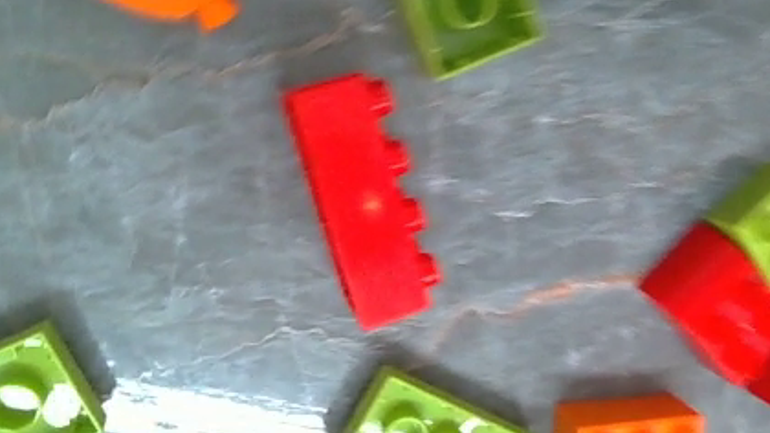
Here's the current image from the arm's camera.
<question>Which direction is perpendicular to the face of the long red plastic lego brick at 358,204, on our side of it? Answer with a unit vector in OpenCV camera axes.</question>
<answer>[0.19, 0.20, -0.96]</answer>
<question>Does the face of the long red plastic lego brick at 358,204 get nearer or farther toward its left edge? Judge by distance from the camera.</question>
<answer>Nearer</answer>
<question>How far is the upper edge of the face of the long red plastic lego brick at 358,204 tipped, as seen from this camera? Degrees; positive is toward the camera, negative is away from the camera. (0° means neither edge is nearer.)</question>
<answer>11</answer>
